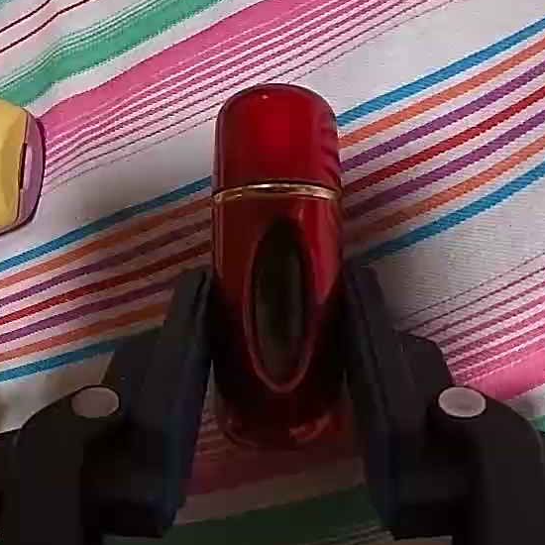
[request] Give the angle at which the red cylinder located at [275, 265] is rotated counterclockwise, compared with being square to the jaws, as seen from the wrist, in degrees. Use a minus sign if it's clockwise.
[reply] 2
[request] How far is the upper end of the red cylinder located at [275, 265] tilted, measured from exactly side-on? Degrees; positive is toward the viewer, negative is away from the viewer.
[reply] -7
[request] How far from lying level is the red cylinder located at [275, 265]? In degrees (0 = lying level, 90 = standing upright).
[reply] 1 degree
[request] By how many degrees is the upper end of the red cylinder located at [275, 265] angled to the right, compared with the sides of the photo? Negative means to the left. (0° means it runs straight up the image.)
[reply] -1
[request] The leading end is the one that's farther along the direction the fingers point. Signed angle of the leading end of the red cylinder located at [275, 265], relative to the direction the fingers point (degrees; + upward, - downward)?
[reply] 56
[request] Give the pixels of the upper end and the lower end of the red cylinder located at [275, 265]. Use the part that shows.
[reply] [270, 83] and [280, 445]
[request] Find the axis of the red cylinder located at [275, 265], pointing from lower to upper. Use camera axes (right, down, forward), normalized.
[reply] x=-0.02, y=-0.99, z=0.10
